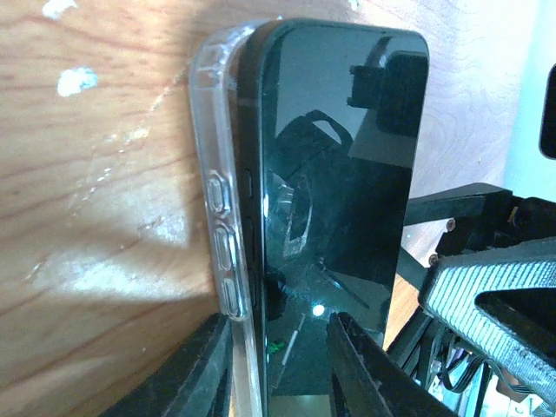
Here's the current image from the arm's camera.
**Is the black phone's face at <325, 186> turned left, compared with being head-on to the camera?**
No

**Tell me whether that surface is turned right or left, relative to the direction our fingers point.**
Right

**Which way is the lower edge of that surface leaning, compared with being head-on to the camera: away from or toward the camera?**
Away

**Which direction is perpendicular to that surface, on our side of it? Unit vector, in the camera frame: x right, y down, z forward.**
x=0.49, y=0.34, z=-0.81

